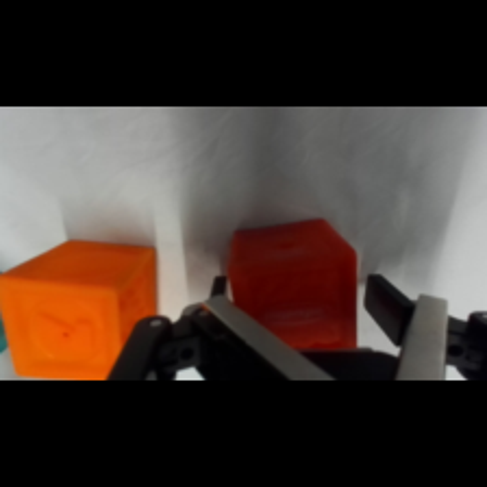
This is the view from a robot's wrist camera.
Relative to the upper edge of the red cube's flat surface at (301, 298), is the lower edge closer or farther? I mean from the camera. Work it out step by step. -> Normal (right, down, forward): [0.00, 0.27, -0.96]
Result: Farther.
